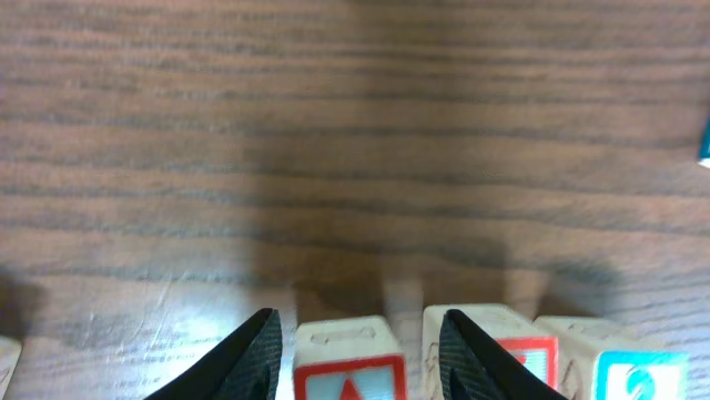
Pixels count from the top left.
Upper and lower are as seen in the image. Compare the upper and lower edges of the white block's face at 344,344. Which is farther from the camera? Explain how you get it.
Normal (right, down, forward): (-0.08, -1.00, -0.01)
Result: the upper edge
